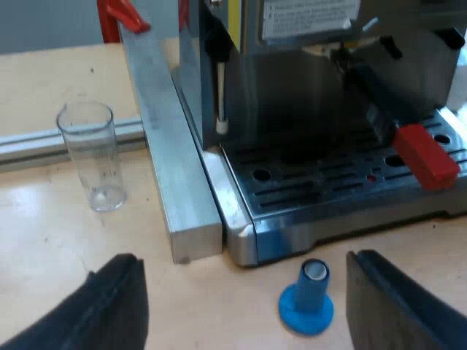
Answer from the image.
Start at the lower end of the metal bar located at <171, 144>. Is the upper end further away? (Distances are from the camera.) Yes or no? yes
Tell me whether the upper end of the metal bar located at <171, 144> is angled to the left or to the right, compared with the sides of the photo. to the left
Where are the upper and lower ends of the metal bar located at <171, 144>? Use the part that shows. <134, 21> and <203, 258>
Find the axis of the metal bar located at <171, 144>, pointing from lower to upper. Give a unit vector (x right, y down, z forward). (-0.28, -0.69, 0.67)
